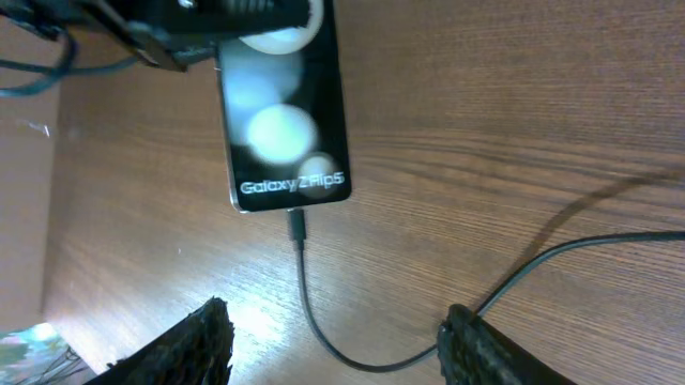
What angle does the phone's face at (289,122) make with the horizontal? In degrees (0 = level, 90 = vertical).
47 degrees
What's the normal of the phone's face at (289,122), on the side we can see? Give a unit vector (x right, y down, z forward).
x=0.23, y=0.06, z=-0.97
